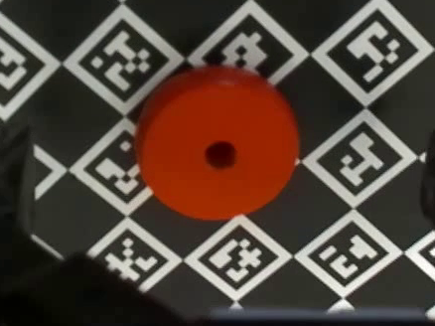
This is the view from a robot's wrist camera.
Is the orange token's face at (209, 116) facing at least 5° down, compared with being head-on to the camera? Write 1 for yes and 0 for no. 1
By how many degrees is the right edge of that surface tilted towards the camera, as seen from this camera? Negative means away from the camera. -8
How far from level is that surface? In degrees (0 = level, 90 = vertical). 1°.
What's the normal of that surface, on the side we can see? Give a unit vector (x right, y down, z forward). x=0.13, y=0.52, z=-0.84
